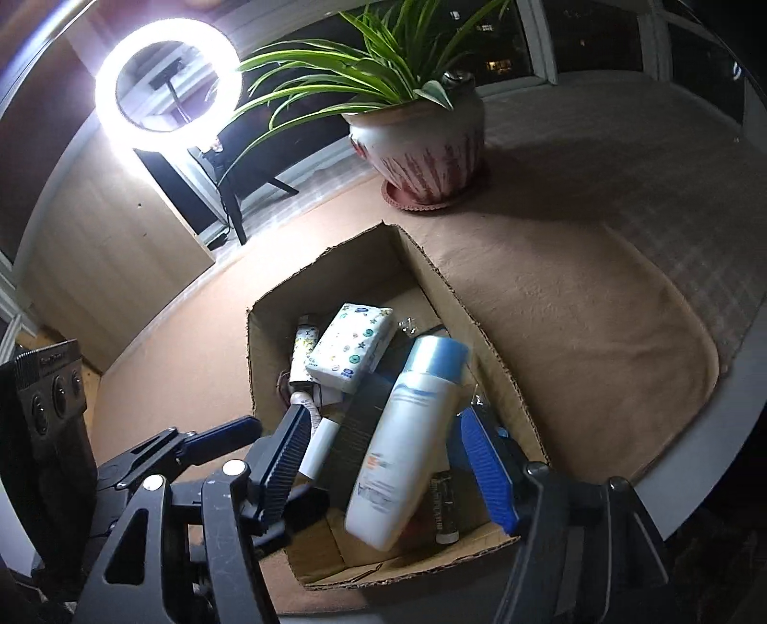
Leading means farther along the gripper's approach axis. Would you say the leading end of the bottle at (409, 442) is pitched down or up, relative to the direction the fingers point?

up

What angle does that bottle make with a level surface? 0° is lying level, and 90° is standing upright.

1 degree

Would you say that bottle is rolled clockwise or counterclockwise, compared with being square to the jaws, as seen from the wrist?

clockwise

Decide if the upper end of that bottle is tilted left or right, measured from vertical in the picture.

right

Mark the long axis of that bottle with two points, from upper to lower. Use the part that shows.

(445, 337) and (367, 545)

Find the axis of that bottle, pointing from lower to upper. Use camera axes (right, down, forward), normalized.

x=0.36, y=-0.83, z=0.42

